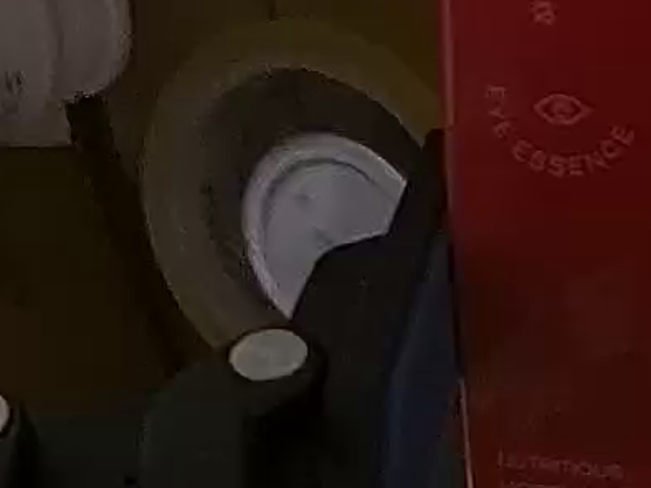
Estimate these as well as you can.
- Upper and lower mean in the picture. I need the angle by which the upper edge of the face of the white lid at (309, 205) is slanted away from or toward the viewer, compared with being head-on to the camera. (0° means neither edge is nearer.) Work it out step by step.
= Normal (right, down, forward): (-0.52, 0.35, -0.78)
Result: 22° toward the viewer.
